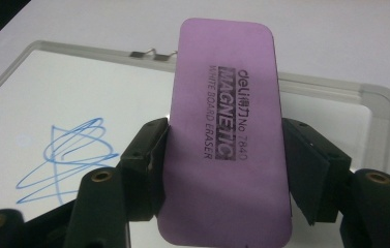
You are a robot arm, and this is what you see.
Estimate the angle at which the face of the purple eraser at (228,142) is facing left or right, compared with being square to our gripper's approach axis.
2° left

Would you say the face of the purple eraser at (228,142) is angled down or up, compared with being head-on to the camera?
up

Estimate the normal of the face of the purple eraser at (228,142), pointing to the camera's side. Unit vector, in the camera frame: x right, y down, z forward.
(-0.04, -0.33, -0.94)

